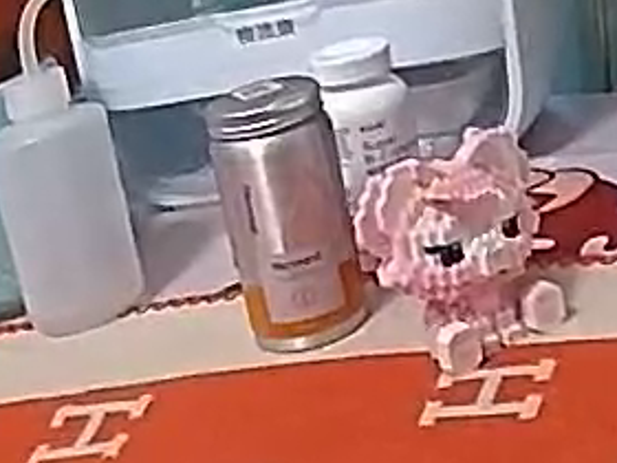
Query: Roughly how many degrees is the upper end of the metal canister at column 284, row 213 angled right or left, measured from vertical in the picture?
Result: 11 degrees left
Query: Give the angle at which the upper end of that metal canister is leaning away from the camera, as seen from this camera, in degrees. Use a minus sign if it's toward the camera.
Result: -15
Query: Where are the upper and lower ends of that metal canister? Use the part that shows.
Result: column 259, row 81 and column 312, row 346
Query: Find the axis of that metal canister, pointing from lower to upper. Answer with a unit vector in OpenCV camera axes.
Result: x=-0.21, y=-0.94, z=-0.27
